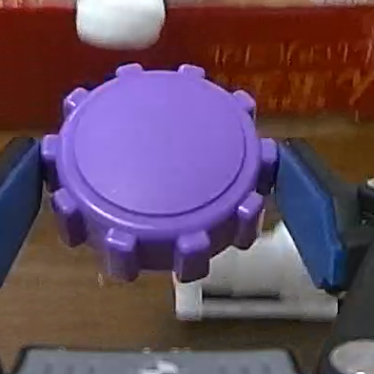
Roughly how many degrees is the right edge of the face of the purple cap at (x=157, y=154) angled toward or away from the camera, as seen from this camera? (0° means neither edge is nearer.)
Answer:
1 degree away from the camera
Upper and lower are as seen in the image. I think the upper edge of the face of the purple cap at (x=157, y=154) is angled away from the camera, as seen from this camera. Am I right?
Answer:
yes
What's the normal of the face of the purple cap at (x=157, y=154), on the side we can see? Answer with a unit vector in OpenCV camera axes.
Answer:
[0.04, -0.51, -0.86]
